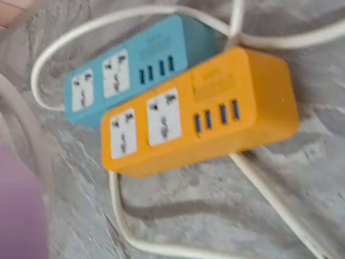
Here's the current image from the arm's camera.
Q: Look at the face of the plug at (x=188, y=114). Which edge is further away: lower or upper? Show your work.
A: Normal (right, down, forward): x=-0.77, y=-0.12, z=-0.63
Result: Upper
